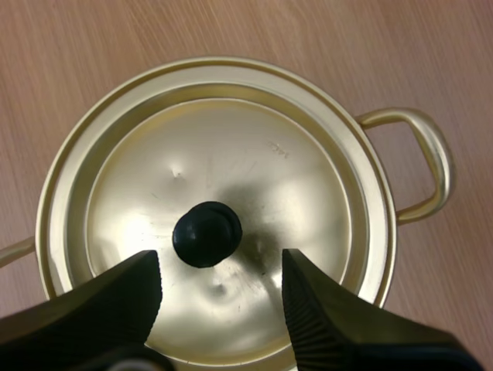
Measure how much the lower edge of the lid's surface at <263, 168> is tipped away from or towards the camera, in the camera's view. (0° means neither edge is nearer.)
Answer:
Towards by 8 deg.
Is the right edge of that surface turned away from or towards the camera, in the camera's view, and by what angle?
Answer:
Towards by 1 deg.
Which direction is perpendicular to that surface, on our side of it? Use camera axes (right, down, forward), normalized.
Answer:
(-0.08, -0.08, -0.99)
